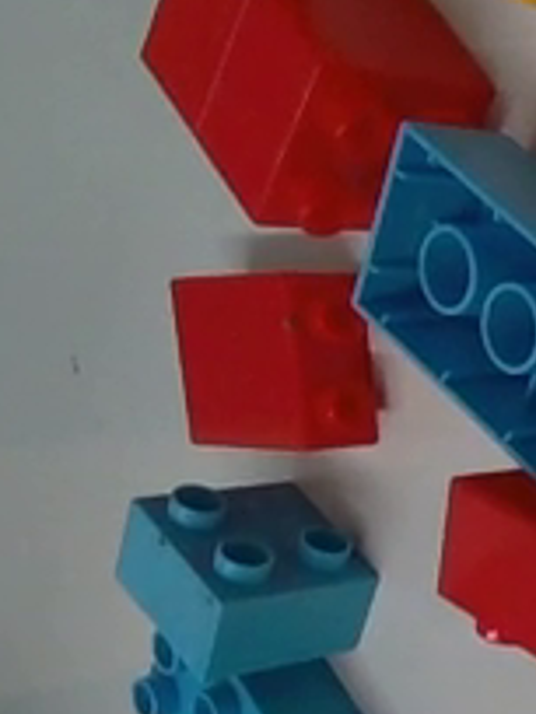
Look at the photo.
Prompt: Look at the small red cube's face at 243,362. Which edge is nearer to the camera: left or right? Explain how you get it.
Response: Normal (right, down, forward): [-0.85, 0.07, -0.52]
Result: Right

